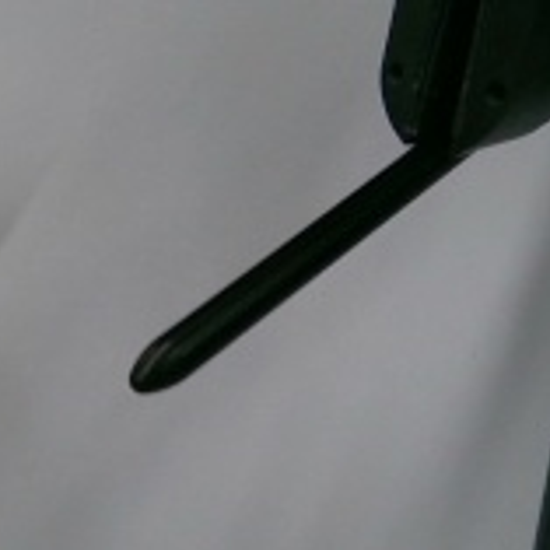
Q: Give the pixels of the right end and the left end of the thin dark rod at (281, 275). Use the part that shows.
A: (447, 146) and (134, 388)
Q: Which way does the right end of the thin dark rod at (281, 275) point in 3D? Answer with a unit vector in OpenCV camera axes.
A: [0.67, -0.51, 0.53]
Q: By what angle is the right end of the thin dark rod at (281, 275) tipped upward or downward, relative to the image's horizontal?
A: 38 deg upward
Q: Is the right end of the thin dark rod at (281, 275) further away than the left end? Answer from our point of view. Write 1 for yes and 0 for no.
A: 1
